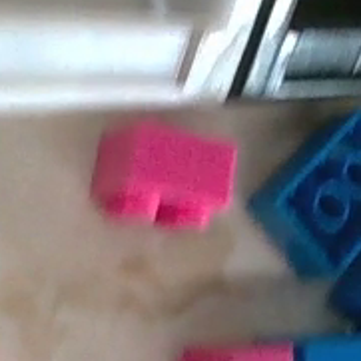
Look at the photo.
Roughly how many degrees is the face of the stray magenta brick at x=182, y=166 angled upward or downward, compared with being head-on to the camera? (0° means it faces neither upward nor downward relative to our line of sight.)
Upward by 7 deg
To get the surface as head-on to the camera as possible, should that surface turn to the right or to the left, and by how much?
Turn it to the left by 25 deg
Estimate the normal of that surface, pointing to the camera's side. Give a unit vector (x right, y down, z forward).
[0.42, -0.10, -0.90]
